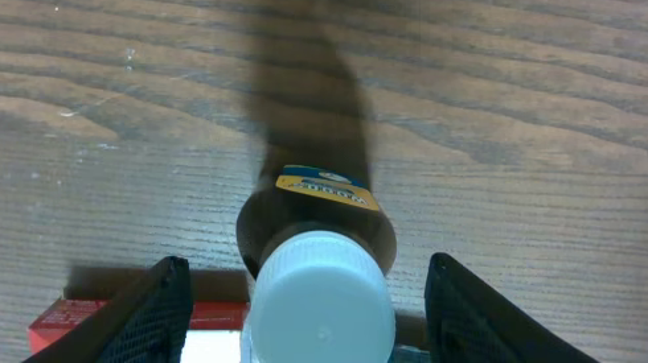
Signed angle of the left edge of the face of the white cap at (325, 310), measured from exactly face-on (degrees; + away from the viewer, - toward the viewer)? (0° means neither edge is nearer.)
-8

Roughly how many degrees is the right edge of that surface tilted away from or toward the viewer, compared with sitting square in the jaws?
4° away

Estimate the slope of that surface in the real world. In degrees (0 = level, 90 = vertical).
14°

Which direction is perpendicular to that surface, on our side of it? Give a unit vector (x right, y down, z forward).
(0.13, -0.05, -0.99)

